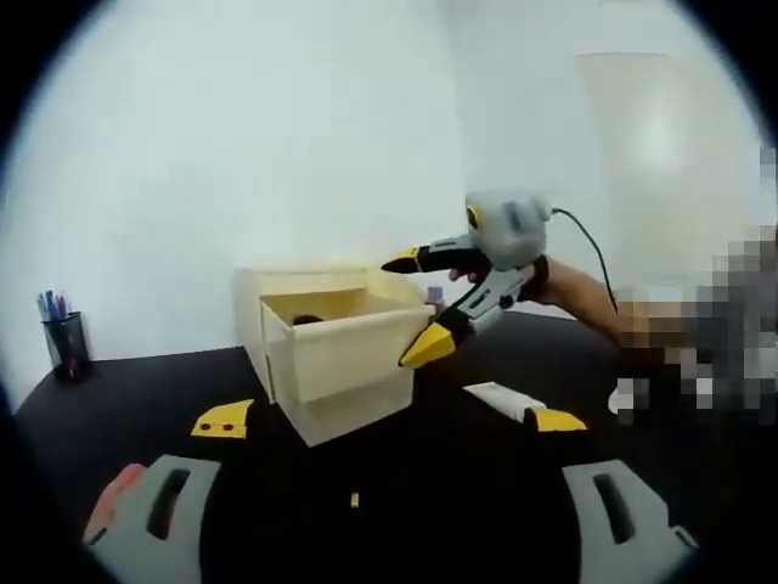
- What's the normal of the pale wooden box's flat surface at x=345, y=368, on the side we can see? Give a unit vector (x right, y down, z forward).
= x=0.59, y=0.28, z=-0.76
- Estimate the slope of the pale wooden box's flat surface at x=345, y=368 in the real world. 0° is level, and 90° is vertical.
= 79 degrees
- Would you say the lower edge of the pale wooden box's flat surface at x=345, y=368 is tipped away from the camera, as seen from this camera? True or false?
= true
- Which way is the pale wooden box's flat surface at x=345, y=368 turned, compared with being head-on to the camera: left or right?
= right
